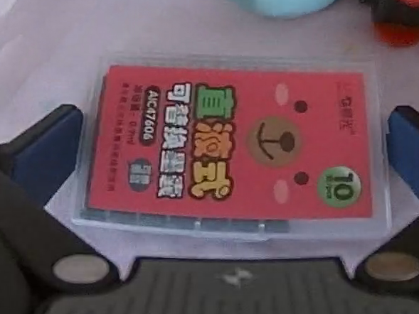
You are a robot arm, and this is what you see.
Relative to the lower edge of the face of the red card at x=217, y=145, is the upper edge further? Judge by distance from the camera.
yes

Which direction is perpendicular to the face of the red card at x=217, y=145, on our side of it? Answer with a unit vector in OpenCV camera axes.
x=-0.02, y=-0.20, z=-0.98

